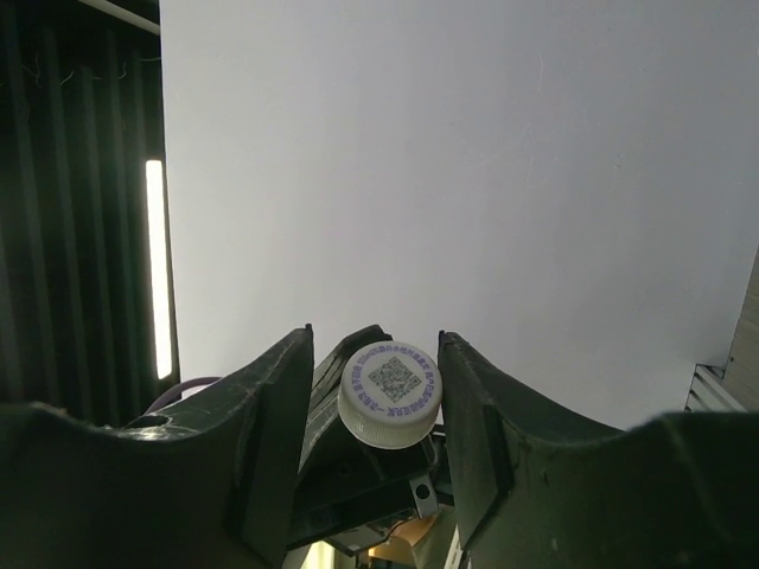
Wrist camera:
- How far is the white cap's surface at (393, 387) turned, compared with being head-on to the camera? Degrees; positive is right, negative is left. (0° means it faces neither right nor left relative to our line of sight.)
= -1
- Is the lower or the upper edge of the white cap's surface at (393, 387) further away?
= Upper.
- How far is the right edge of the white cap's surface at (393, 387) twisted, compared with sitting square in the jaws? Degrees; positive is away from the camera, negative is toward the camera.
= -3
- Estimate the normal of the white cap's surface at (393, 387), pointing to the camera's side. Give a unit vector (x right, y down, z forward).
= (-0.04, -0.69, -0.72)
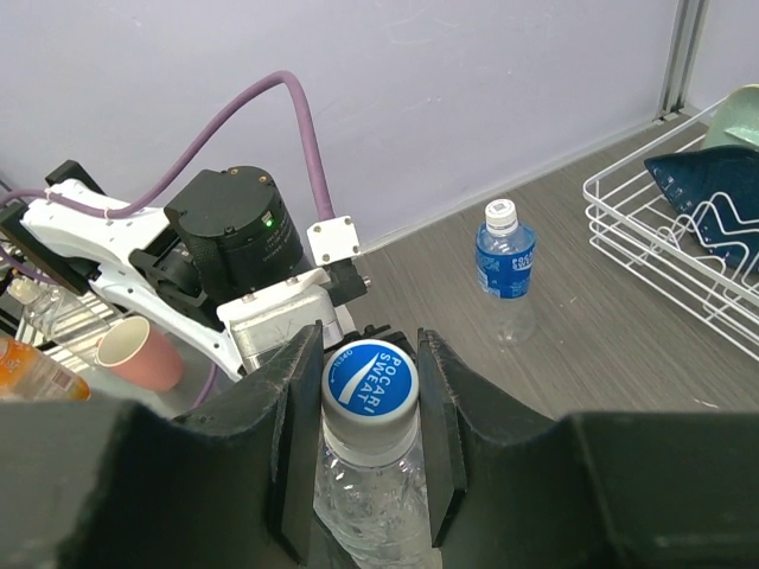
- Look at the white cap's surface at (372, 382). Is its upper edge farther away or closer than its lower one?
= Farther away.
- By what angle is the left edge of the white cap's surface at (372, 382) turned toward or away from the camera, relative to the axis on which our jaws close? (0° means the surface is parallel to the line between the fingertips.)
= Toward by 2°.
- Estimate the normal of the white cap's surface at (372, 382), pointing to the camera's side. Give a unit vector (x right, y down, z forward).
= (0.03, -0.57, -0.82)
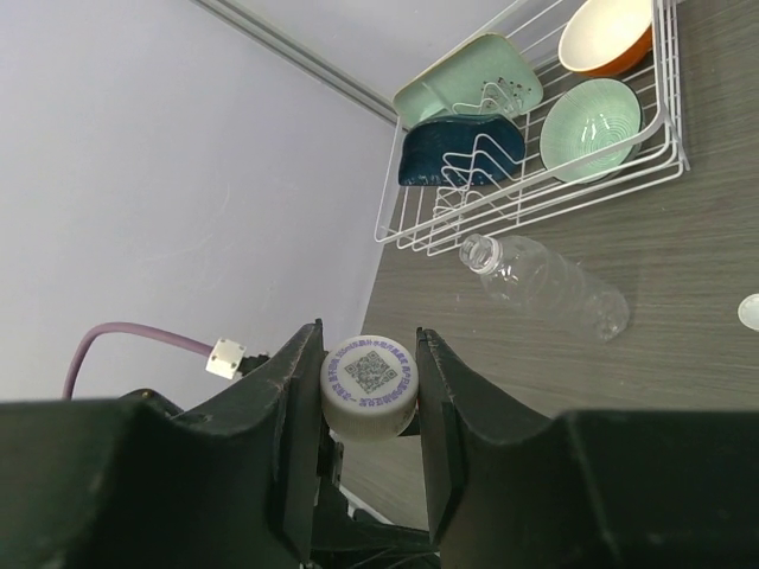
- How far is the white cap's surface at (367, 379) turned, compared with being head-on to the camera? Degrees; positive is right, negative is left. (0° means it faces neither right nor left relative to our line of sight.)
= 2
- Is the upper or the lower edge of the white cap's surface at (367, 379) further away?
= Upper.
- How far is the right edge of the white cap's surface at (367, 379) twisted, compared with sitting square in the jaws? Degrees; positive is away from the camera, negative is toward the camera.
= 2
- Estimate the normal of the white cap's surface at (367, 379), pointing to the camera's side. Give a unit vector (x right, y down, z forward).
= (0.04, -0.76, -0.65)
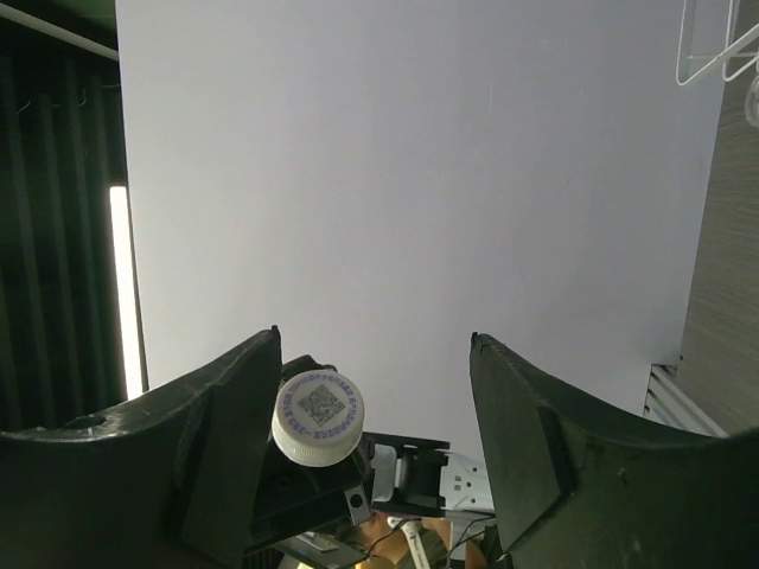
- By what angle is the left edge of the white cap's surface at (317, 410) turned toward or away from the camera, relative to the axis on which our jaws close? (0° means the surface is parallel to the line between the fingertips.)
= Toward by 9°.
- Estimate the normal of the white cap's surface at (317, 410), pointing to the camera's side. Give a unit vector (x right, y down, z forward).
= (0.15, -0.69, -0.71)
